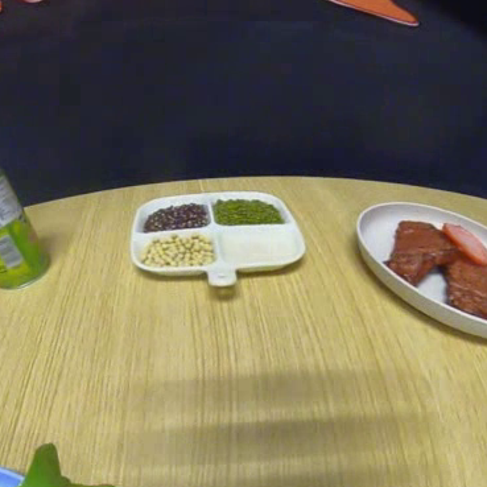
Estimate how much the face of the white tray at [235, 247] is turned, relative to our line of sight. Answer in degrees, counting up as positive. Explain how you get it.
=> Normal (right, down, forward): x=-0.10, y=-0.84, z=-0.54
Result: 57
